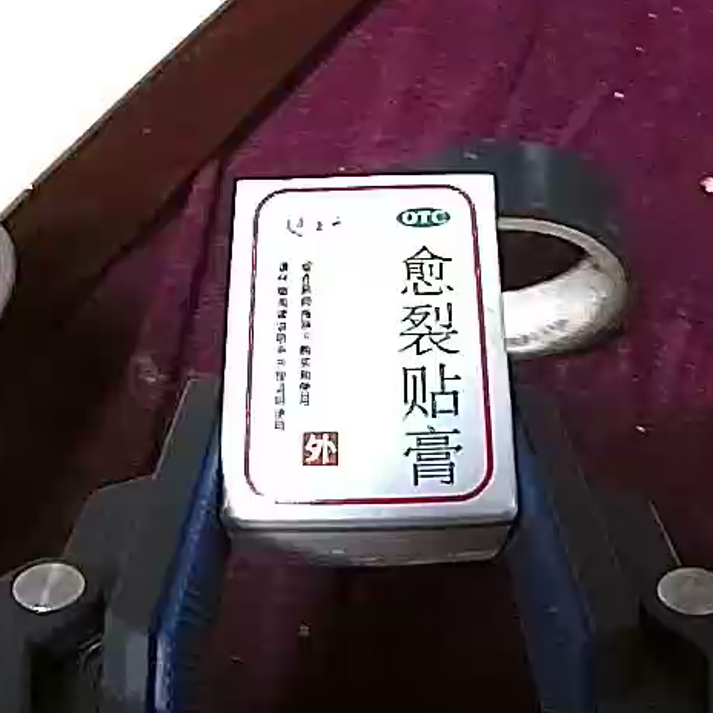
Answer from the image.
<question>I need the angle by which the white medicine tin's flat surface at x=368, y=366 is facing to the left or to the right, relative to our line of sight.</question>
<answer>To the left by 4 degrees</answer>
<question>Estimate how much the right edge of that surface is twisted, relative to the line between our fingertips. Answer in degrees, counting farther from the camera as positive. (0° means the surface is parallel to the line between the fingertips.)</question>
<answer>-4</answer>
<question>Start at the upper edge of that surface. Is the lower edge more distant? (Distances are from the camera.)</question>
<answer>No</answer>
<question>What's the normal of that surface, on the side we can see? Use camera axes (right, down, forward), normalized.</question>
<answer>(-0.07, -0.35, -0.93)</answer>
